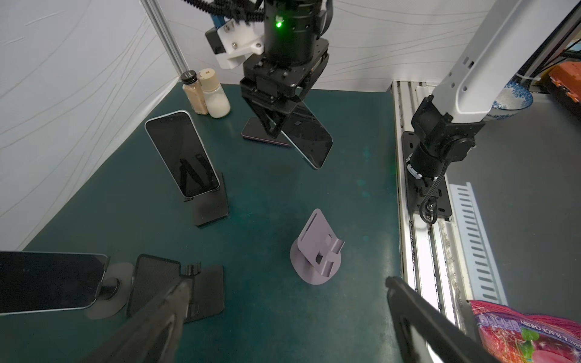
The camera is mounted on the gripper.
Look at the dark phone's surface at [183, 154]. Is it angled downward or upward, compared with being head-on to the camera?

down

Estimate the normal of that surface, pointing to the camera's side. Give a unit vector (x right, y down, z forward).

x=0.28, y=0.50, z=-0.82

